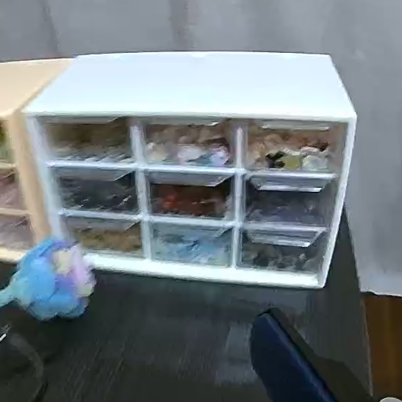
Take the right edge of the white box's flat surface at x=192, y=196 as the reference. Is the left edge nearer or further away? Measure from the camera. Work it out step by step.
Normal (right, down, forward): x=-0.12, y=0.56, z=-0.82
Result: Further away.
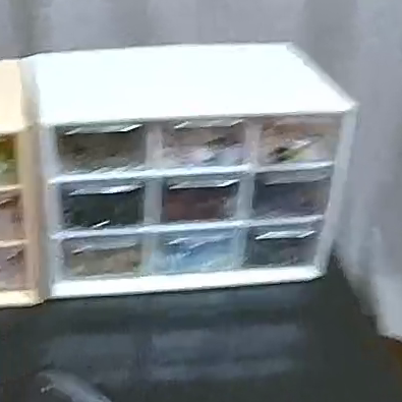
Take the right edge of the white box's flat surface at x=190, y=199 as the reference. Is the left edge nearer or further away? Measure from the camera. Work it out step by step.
Normal (right, down, forward): x=0.26, y=0.51, z=-0.82
Result: Nearer.
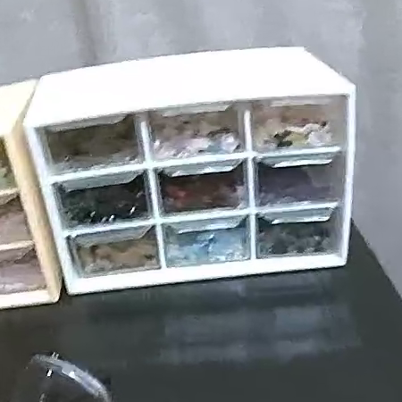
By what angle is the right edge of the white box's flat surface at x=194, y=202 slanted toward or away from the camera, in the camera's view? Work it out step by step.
Normal (right, down, forward): x=0.13, y=0.44, z=-0.89
Result: 8° away.
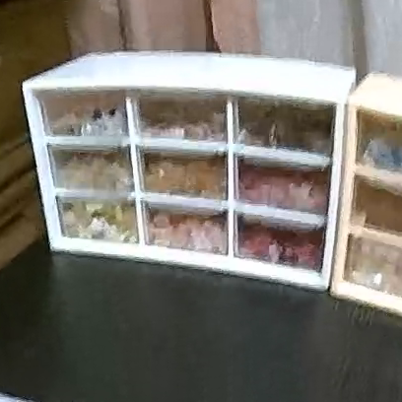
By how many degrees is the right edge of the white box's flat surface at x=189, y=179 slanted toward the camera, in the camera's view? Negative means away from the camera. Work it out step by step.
Normal (right, down, forward): x=-0.28, y=0.36, z=-0.89
Result: 18
